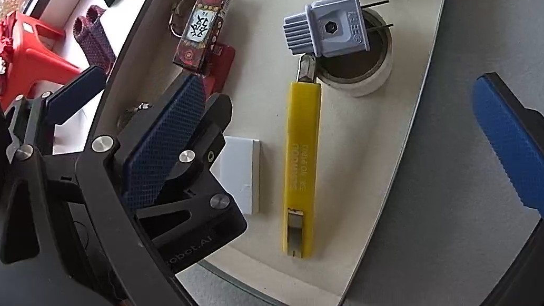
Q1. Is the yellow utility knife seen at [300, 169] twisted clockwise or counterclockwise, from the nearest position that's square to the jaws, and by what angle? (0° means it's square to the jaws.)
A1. clockwise by 3°

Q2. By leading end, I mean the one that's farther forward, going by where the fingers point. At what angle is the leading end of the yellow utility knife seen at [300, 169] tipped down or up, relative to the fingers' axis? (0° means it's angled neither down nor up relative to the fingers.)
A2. up by 62°

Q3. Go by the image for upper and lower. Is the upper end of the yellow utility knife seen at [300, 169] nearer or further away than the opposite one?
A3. nearer

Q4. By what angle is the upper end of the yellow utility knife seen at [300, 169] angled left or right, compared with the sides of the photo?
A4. right by 2°

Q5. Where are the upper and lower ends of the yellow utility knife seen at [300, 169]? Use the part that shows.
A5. [304, 79] and [297, 258]

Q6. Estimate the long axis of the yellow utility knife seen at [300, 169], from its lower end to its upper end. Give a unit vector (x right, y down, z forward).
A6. x=0.05, y=-0.95, z=-0.30

